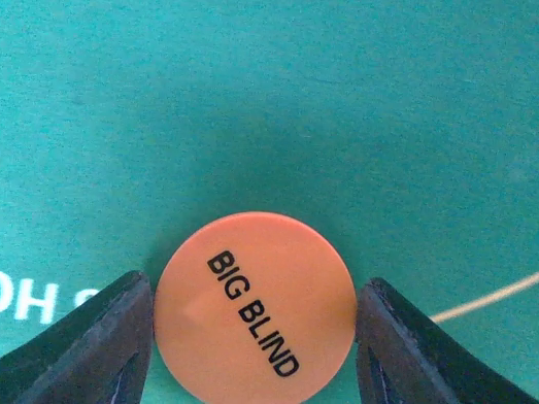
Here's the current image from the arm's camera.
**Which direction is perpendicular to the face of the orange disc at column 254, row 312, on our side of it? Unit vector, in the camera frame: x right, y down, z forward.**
[0.07, 0.08, -0.99]

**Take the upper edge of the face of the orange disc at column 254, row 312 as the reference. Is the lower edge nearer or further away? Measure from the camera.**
further away

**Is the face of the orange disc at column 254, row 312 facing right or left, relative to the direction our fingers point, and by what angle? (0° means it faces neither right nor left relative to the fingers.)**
3° right

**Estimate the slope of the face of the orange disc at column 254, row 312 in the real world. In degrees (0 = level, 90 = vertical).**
5°

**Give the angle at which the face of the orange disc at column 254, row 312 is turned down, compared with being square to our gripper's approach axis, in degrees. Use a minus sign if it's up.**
-28

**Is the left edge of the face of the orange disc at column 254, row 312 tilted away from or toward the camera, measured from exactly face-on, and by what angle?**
2° toward the camera

